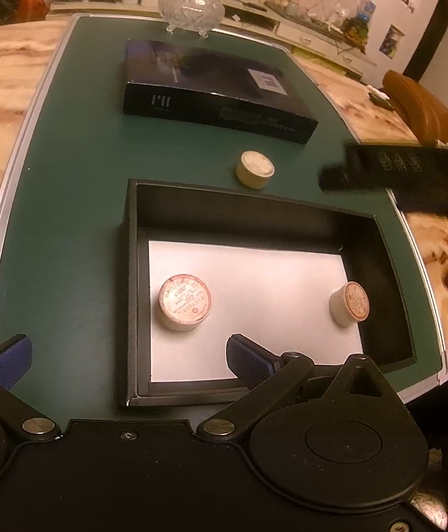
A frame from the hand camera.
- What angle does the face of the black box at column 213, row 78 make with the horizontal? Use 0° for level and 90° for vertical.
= 2°
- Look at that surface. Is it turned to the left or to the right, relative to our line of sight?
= right
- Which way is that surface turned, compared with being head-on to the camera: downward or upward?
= up
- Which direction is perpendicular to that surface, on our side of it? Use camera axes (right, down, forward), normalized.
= [0.36, -0.44, -0.82]
